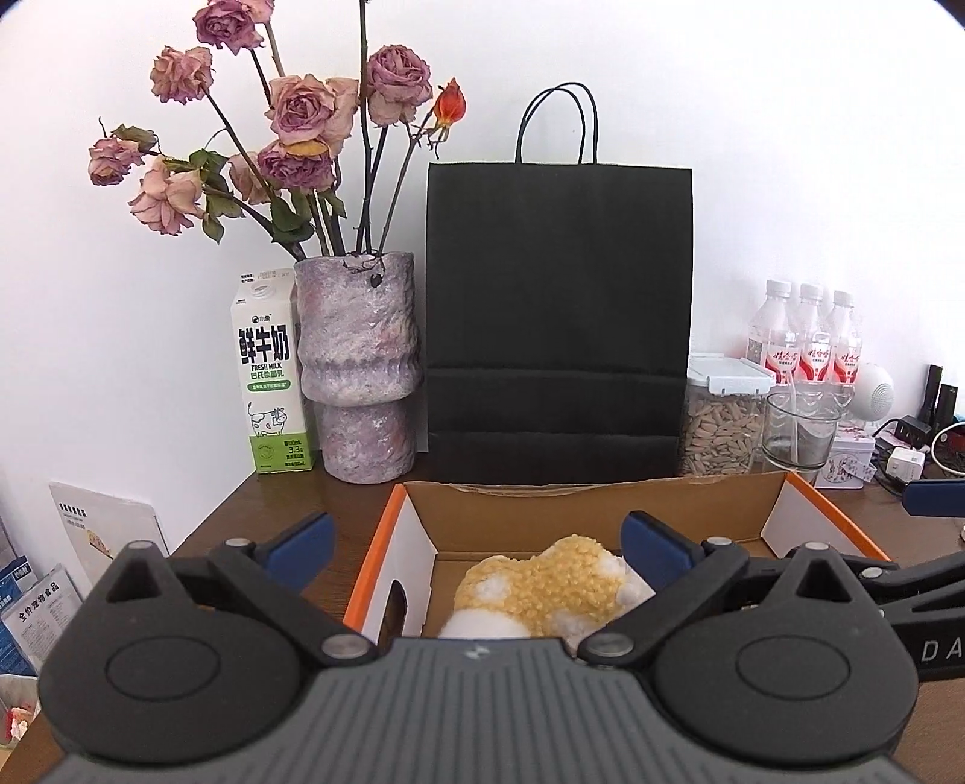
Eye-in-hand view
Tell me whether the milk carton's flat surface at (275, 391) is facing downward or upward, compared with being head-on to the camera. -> down
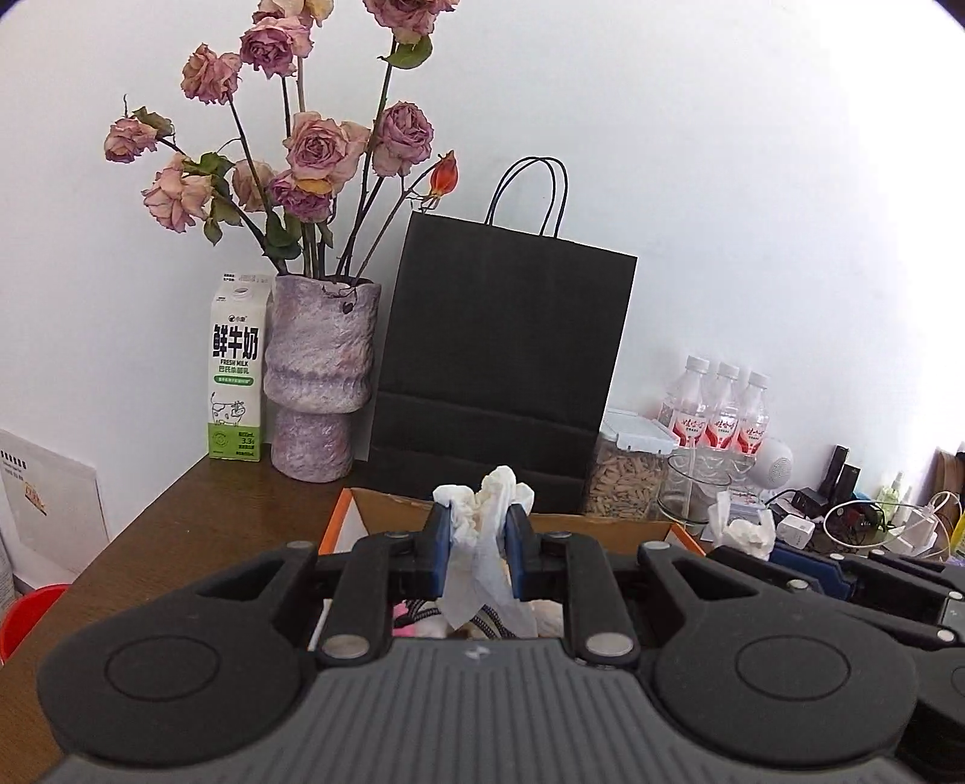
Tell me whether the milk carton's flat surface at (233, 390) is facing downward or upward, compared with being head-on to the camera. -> down
